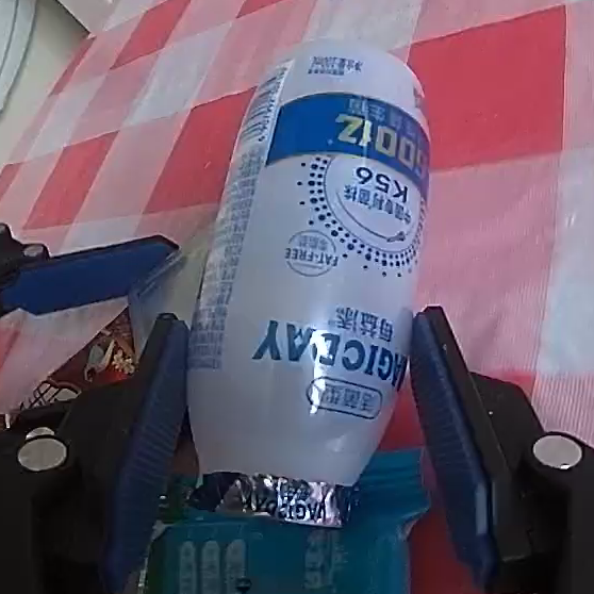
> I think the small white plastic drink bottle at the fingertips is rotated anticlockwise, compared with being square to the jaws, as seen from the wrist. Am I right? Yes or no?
No
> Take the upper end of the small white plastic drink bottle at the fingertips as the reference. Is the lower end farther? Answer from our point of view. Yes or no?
No
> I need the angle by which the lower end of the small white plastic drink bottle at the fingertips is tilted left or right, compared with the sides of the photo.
11 degrees left
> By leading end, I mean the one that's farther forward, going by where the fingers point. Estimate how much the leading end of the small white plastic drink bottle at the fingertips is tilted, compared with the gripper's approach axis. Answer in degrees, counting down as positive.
-45
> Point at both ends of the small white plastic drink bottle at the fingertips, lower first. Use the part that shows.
(269, 487) and (358, 42)
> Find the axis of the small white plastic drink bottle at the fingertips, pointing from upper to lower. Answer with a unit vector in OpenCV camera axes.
(-0.19, 0.93, -0.32)
